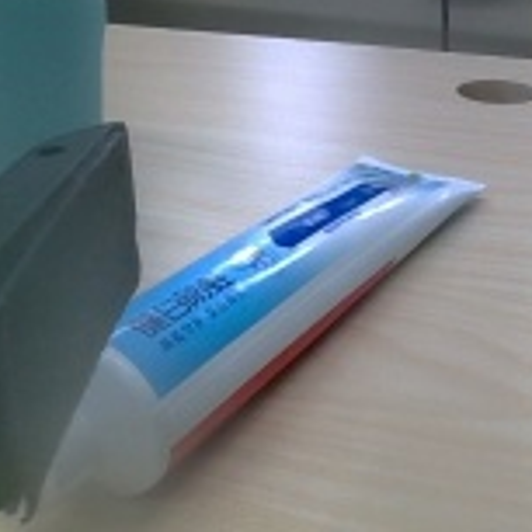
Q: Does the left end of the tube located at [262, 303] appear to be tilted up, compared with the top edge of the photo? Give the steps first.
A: Ends: left [41, 483]; right [451, 150]
Result: Nope.
